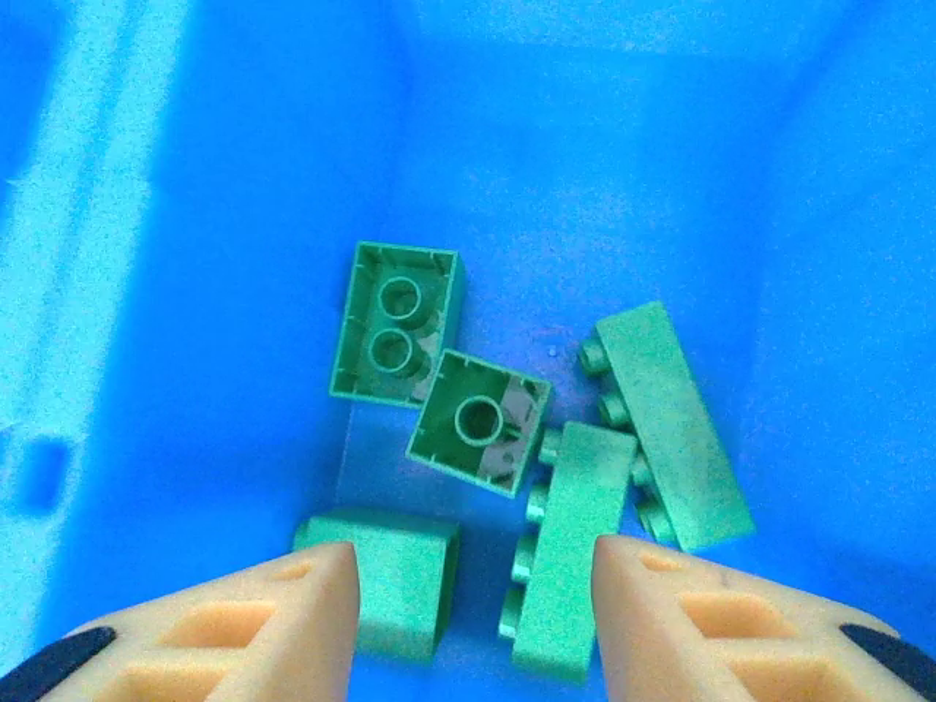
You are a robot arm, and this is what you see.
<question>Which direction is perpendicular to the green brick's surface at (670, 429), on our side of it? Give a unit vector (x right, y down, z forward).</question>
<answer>x=-0.11, y=-0.19, z=-0.98</answer>
